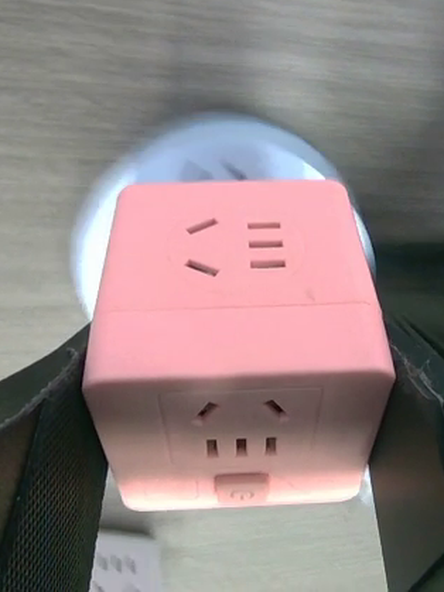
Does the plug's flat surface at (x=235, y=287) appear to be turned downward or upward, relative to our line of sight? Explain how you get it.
Normal (right, down, forward): [-0.04, -0.66, -0.75]
Result: up
